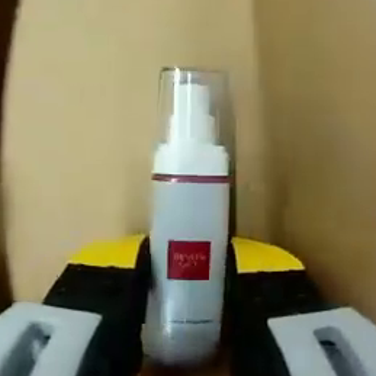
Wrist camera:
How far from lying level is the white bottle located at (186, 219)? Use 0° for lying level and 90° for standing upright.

11°

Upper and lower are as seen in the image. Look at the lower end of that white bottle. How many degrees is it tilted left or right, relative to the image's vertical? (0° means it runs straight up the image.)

left by 2°

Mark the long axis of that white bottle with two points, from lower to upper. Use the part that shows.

(181, 364) and (191, 69)

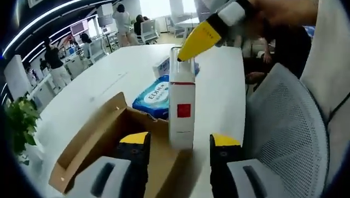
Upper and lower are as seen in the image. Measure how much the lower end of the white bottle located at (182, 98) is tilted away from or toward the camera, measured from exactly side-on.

away by 6°

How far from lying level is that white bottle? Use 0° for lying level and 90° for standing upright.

51°

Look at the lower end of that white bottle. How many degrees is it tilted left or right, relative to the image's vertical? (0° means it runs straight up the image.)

left by 2°

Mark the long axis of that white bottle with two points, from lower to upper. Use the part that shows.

(180, 149) and (183, 46)

